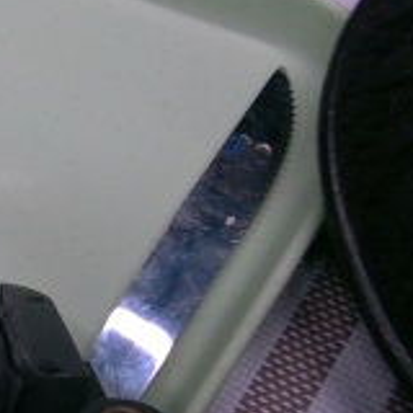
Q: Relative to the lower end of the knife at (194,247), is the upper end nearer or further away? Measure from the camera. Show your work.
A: Ends: upper (299,77); lower (104,392)
Axis, lower to upper (right, down, forward): (0.40, -0.72, 0.57)
Result: further away
